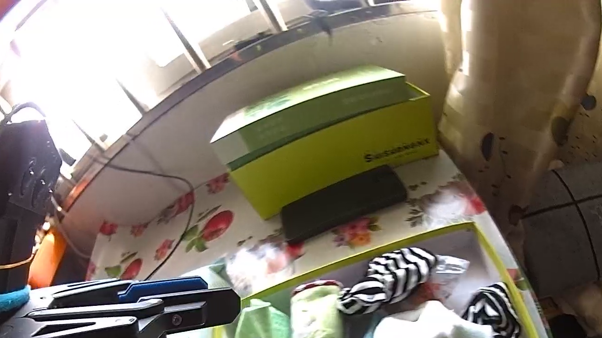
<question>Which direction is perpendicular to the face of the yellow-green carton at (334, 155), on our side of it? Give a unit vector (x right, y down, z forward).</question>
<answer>(0.13, 0.49, -0.86)</answer>
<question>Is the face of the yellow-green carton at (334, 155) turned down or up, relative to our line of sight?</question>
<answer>down</answer>
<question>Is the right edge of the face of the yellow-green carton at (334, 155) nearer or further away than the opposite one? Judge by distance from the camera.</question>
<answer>further away</answer>
